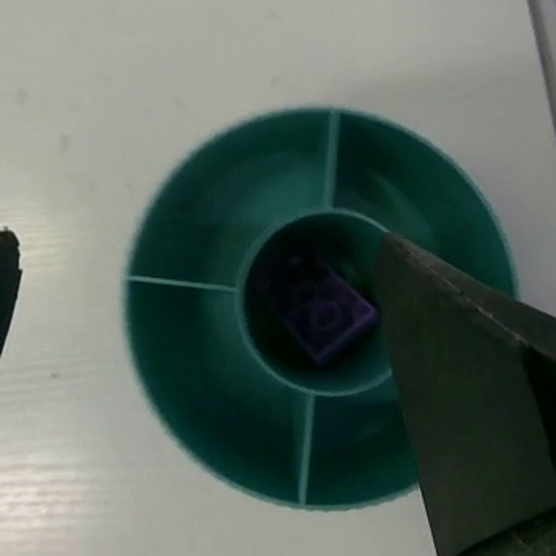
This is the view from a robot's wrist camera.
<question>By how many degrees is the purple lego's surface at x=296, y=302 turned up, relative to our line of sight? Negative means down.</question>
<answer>31</answer>
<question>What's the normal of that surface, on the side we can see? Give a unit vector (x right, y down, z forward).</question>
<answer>[-0.23, -0.53, -0.82]</answer>
